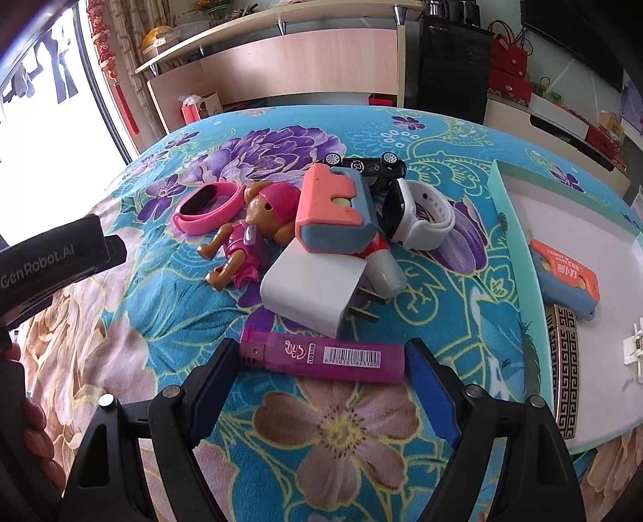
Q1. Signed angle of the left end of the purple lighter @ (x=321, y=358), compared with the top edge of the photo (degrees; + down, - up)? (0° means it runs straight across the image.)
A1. -7

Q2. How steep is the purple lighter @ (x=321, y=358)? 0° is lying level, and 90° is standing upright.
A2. 1 degree

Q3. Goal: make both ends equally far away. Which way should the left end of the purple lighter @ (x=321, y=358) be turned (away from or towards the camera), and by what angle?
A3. turn it 7 degrees towards the camera

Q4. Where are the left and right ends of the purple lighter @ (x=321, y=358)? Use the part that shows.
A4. (x=239, y=345) and (x=405, y=365)

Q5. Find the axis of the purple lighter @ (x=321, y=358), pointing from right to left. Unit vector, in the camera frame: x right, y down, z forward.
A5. (-0.99, -0.07, 0.14)

